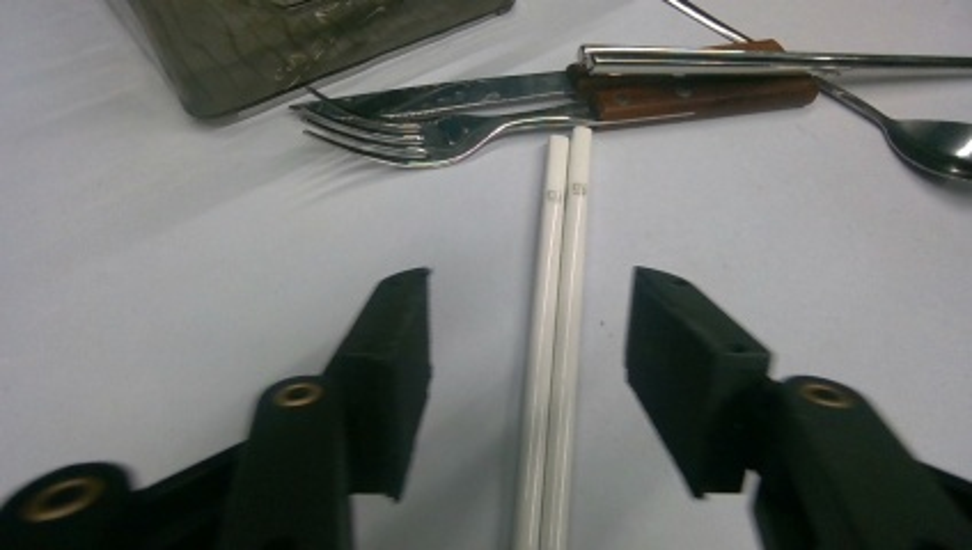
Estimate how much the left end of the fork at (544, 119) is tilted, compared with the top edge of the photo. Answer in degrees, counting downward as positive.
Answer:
9
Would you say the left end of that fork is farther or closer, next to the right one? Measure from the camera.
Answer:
Closer.
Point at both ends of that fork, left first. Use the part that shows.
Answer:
(309, 157) and (816, 76)
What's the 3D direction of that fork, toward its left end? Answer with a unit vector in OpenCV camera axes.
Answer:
x=-0.97, y=0.20, z=-0.14
